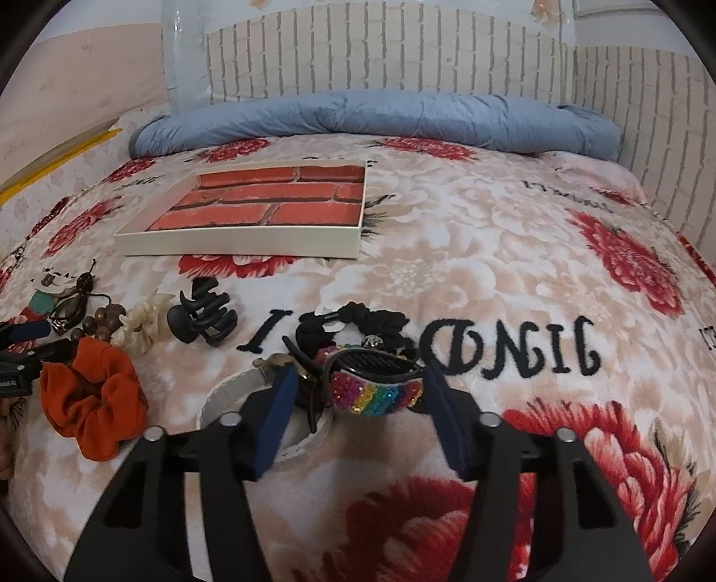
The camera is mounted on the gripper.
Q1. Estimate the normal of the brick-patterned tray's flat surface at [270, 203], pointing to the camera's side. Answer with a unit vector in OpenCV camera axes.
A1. [0.02, -0.73, -0.69]

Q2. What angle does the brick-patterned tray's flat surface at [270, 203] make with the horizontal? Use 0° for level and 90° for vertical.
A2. 2 deg

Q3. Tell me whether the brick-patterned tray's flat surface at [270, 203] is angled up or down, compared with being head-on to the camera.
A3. Up

